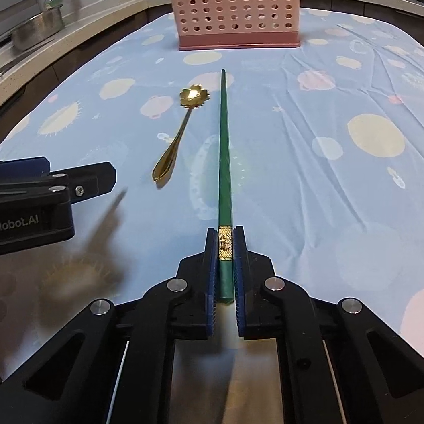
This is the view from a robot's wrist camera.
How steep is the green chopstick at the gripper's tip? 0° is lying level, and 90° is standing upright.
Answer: 2°
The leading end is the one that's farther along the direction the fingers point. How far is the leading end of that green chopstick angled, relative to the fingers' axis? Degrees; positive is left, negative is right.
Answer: 1
